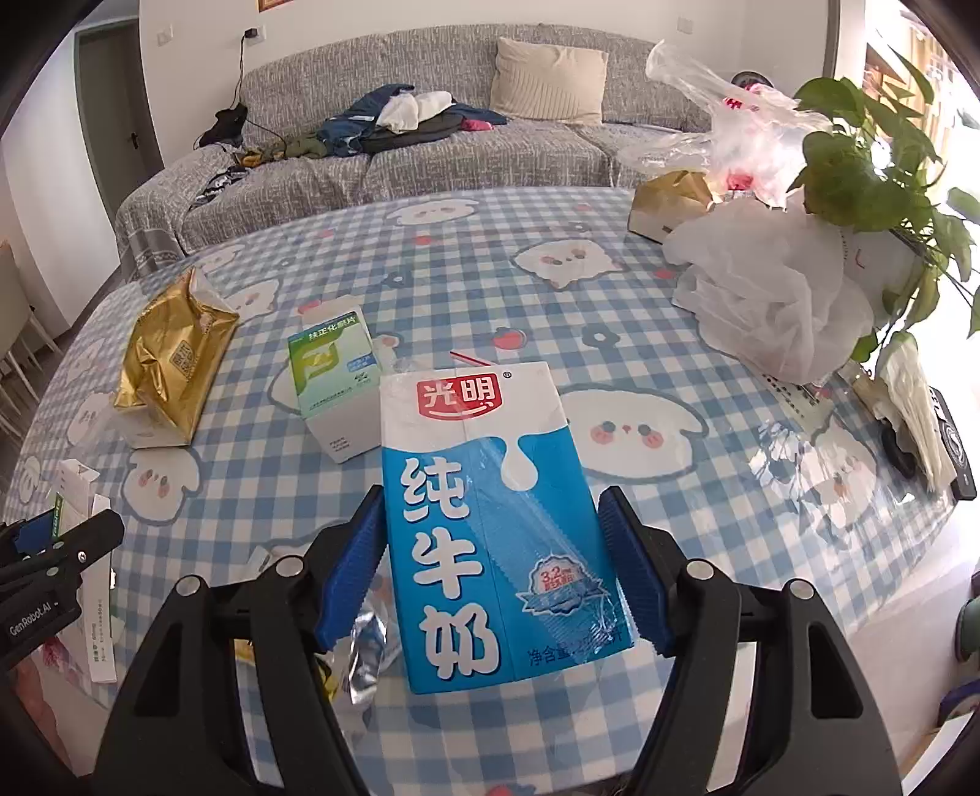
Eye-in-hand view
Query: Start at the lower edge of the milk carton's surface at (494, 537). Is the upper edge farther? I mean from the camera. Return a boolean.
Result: True
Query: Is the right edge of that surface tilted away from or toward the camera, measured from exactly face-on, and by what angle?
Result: 5 deg away from the camera.
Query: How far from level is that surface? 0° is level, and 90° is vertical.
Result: 6 deg.
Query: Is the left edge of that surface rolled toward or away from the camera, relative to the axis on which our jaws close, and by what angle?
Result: 5 deg toward the camera.
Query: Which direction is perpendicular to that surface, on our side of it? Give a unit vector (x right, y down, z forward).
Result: x=0.07, y=-0.59, z=-0.80
